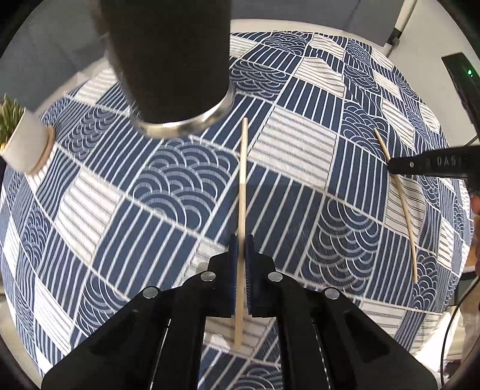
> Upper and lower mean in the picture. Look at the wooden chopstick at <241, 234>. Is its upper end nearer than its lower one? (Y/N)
N
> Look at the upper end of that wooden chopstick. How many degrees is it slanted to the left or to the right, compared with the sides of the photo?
1° right
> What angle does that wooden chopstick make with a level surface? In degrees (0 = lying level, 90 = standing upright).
0°
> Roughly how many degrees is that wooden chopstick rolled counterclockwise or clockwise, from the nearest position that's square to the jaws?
2° CW
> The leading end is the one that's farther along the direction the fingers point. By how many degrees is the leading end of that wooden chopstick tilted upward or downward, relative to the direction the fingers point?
55° up
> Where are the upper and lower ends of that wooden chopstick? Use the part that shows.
<244, 117> and <238, 349>
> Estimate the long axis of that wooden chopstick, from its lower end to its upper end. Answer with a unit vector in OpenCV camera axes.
x=0.02, y=-0.94, z=0.33
